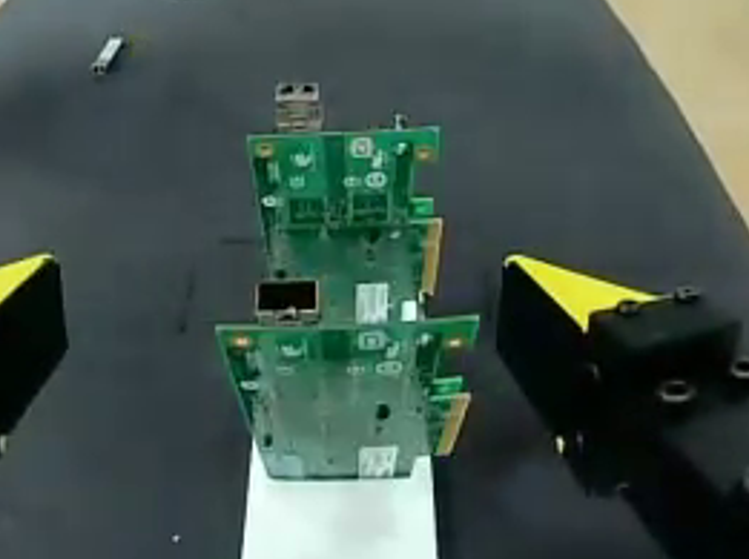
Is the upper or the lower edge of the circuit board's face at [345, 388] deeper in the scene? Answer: The lower edge
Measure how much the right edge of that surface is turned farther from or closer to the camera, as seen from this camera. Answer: Farther from the camera by 2°
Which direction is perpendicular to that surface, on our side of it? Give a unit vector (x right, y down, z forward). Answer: [0.06, 0.79, -0.62]
